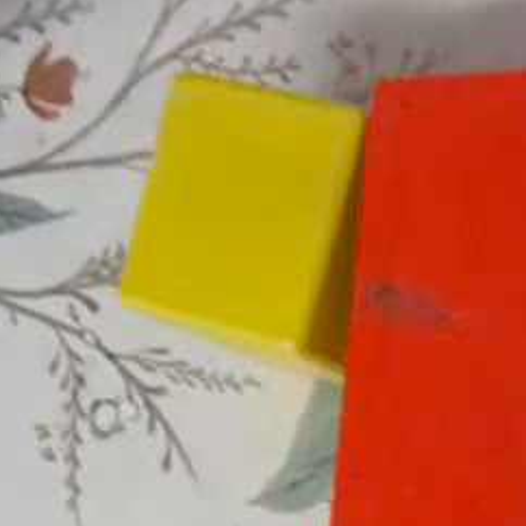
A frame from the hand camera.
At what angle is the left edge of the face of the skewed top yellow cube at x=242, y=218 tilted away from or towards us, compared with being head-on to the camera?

Away from us by 34°

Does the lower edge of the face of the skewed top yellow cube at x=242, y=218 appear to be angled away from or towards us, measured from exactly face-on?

Towards us

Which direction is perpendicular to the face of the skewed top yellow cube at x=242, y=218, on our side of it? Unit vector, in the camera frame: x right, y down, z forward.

(-0.54, -0.25, -0.81)

